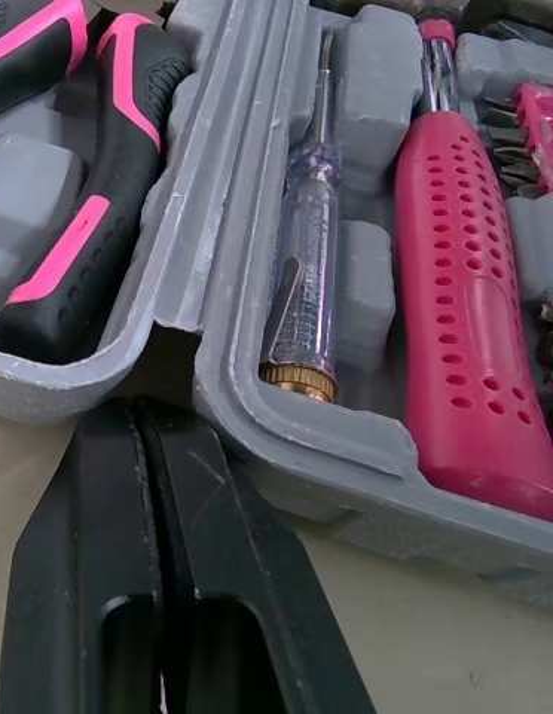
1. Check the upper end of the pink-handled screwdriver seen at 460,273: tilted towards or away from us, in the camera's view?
away from us
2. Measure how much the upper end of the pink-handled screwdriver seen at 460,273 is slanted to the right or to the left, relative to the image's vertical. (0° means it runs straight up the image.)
to the left by 8°
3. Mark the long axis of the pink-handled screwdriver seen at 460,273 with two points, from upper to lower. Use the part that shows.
425,21 and 493,517
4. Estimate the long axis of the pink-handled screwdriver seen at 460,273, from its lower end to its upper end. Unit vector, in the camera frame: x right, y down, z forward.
[0.08, -0.78, 0.62]
